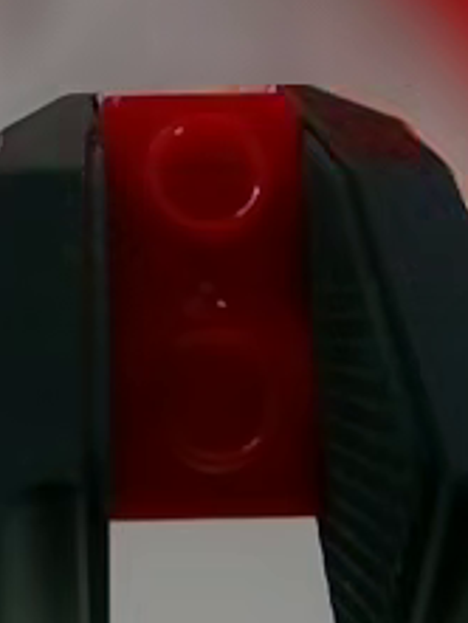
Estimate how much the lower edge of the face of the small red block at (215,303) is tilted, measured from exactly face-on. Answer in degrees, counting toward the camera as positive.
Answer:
4
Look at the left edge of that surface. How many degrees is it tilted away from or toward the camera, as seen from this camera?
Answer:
5° toward.
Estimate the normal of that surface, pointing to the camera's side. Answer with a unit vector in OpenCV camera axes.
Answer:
[0.10, -0.07, -0.99]
